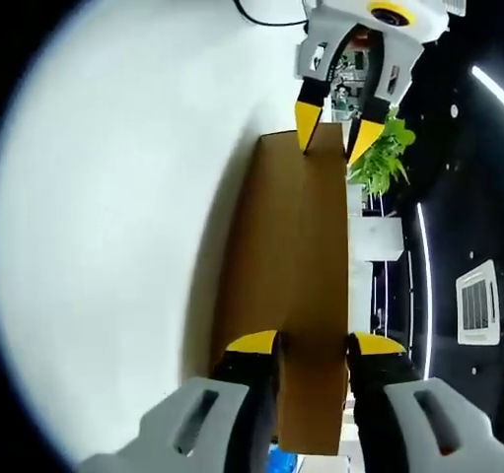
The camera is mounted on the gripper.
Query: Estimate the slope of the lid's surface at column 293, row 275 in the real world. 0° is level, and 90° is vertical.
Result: 89 degrees
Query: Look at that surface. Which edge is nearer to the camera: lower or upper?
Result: lower
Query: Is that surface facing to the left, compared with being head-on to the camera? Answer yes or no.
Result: yes
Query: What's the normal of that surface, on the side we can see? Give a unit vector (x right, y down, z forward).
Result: (-0.41, -0.44, -0.80)
